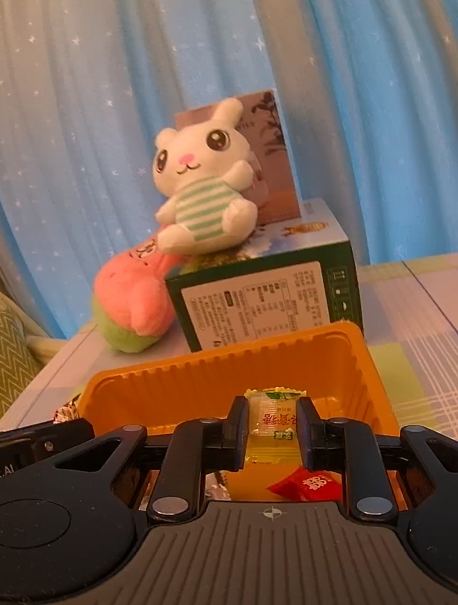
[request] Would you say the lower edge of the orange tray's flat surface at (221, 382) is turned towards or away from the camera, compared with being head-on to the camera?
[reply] away
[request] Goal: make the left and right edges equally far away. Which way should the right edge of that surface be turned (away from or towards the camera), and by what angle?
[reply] turn it 10 degrees away from the camera
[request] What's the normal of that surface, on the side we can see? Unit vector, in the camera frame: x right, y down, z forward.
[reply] x=-0.13, y=0.31, z=-0.94
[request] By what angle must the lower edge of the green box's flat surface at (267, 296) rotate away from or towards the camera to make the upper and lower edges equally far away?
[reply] turn it 23 degrees towards the camera
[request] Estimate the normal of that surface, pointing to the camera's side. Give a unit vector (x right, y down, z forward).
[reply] x=-0.16, y=0.41, z=-0.90
